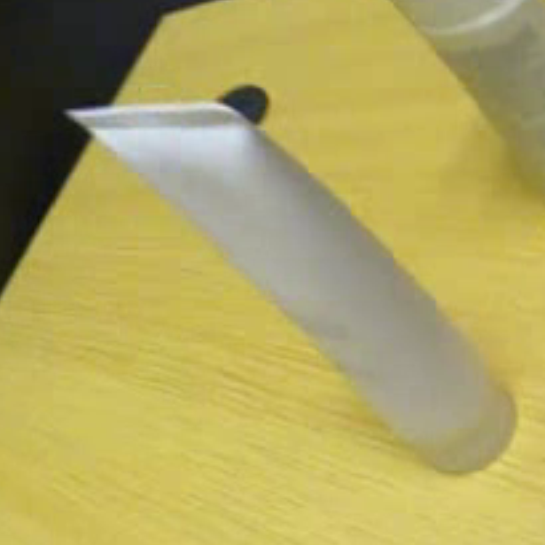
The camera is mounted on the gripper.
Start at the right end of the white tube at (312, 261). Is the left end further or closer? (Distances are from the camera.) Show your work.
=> Ends: left (107, 81); right (489, 462)
Axis, right to left (right, down, forward): [-0.55, -0.57, -0.60]
Result: closer
